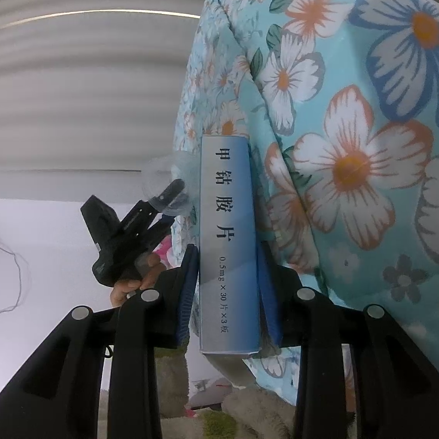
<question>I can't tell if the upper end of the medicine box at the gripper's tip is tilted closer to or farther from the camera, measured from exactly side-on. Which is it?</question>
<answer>Farther from the camera</answer>
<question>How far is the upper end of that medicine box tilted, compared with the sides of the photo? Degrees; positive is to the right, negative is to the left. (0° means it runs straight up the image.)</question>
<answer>-2</answer>
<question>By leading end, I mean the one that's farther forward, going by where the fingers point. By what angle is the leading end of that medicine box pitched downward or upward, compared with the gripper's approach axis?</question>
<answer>45 degrees upward</answer>
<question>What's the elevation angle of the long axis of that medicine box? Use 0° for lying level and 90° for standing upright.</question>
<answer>6 degrees</answer>
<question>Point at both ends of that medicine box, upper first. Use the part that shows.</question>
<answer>(225, 134) and (232, 356)</answer>
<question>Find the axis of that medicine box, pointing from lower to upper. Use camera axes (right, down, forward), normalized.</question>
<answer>(-0.01, -0.92, 0.40)</answer>
